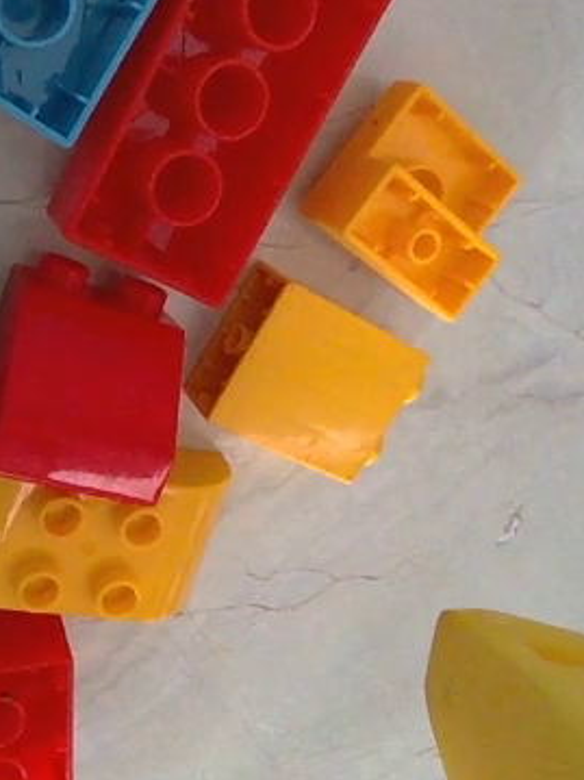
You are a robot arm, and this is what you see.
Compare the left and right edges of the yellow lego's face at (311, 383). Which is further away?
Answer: Right.
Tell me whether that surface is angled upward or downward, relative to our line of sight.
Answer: Down.
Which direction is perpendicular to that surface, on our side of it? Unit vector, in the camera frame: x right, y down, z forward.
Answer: [0.41, 0.39, -0.82]
